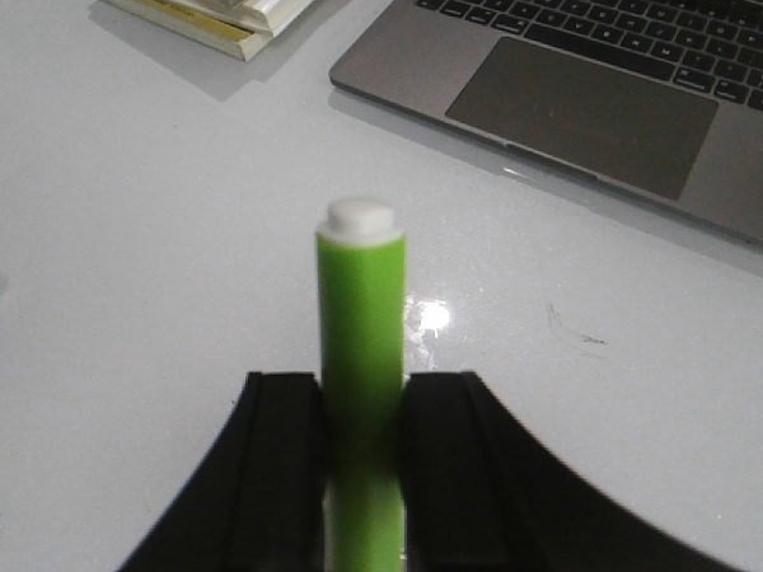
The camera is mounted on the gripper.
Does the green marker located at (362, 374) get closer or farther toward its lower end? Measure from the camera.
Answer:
farther
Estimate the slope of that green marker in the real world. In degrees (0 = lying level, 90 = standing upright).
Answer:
55°
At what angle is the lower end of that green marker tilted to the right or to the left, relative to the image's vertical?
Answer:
right by 1°
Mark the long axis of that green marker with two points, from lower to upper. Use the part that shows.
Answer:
(365, 571) and (359, 199)
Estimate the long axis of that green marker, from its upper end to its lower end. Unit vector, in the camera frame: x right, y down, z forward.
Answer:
(0.00, 0.91, 0.41)
